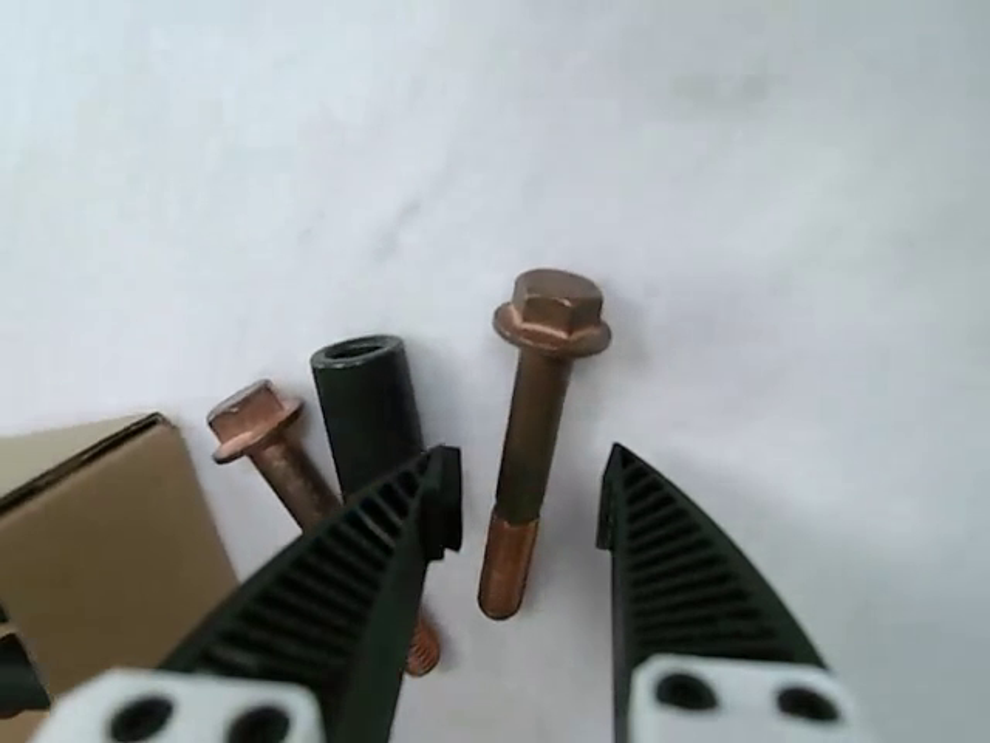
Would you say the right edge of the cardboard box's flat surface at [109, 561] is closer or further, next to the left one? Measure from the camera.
further

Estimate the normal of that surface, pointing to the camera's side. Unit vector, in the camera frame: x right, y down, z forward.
(0.95, -0.16, -0.28)

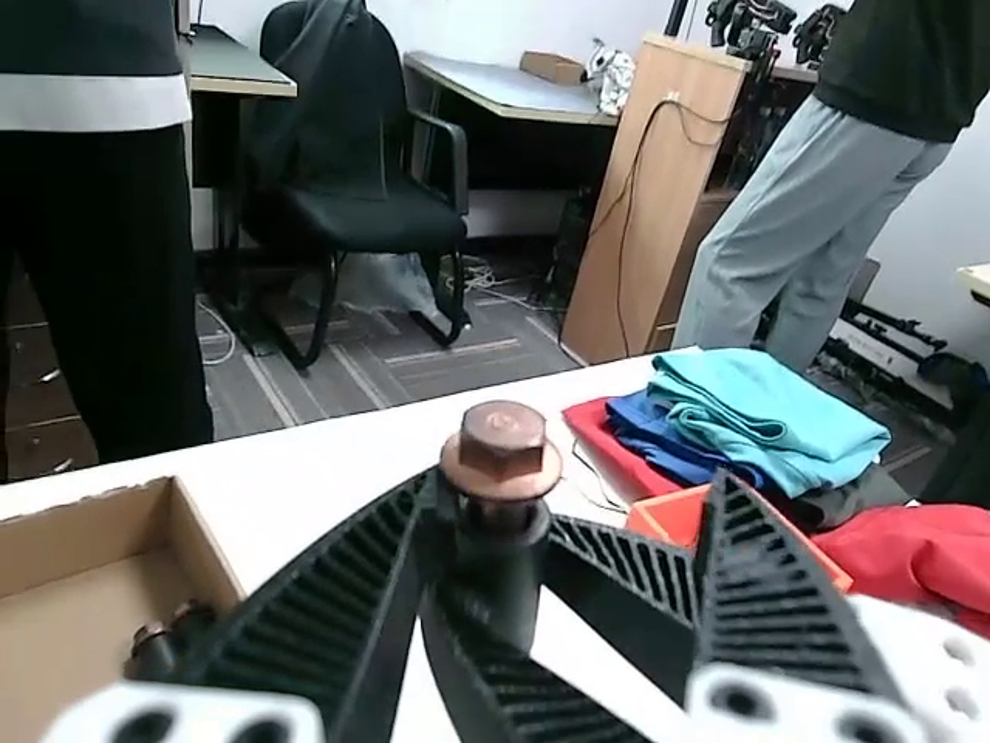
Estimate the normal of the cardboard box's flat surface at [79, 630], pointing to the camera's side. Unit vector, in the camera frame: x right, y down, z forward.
(0.19, -0.83, -0.52)

